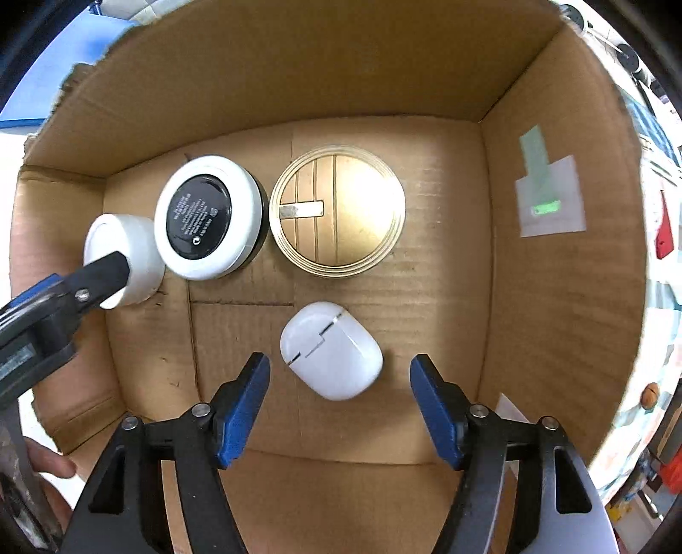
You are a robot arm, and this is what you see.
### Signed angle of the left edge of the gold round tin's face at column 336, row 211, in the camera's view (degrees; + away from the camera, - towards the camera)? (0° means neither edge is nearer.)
8

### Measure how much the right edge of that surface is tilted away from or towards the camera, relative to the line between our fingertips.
8° towards.

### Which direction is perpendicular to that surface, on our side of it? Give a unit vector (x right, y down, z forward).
[-0.13, 0.10, -0.99]

